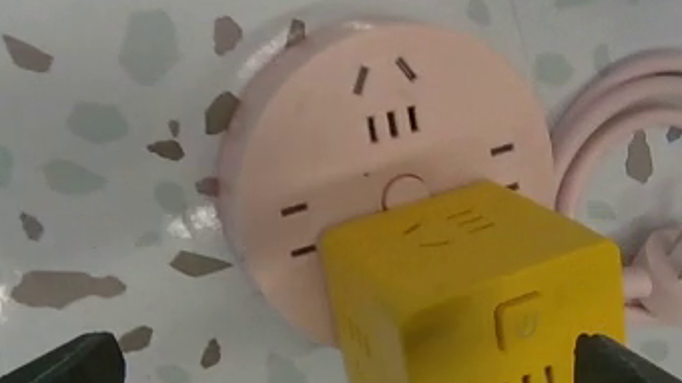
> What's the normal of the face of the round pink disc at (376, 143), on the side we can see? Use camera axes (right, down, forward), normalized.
(0.30, 0.22, -0.93)
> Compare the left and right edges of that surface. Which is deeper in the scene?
Right.
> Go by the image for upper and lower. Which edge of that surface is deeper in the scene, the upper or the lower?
Lower.
